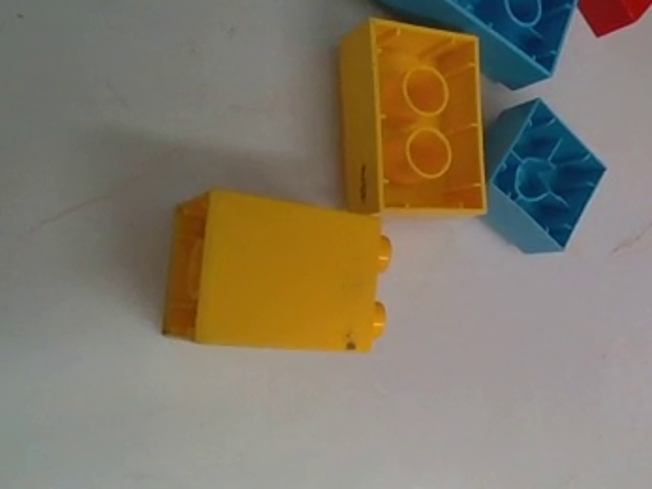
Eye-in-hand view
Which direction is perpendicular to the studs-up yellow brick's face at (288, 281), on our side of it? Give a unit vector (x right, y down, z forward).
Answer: [0.37, -0.07, -0.93]
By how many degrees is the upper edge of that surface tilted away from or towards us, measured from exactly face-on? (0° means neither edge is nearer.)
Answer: 1 deg away from us
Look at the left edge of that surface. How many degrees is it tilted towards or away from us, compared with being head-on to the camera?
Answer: 19 deg towards us
